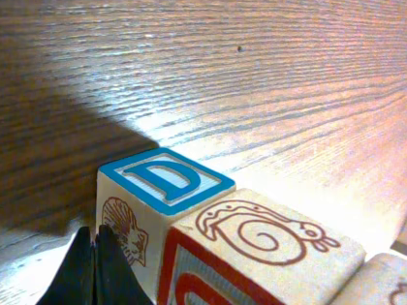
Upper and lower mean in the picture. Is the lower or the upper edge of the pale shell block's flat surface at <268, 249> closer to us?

the lower edge

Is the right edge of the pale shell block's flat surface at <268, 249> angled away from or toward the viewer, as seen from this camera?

away from the viewer

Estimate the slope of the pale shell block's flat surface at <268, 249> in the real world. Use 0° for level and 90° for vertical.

89°

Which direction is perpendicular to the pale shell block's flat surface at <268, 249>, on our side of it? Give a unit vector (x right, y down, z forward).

[0.15, -0.90, -0.42]

